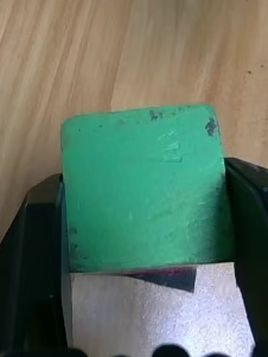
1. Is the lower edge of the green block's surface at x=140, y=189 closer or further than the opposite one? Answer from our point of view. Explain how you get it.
Normal (right, down, forward): (-0.02, -0.20, -0.98)
Result: Closer
